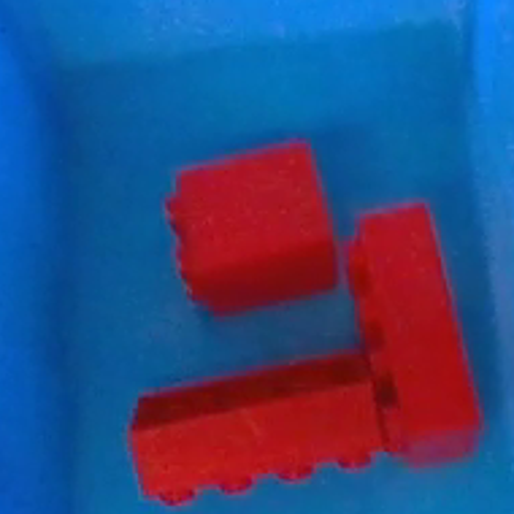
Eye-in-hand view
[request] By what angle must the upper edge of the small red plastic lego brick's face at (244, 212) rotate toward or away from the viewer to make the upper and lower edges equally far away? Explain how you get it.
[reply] Normal (right, down, forward): [-0.12, -0.40, -0.91]
Result: Turn it 26° toward the viewer.
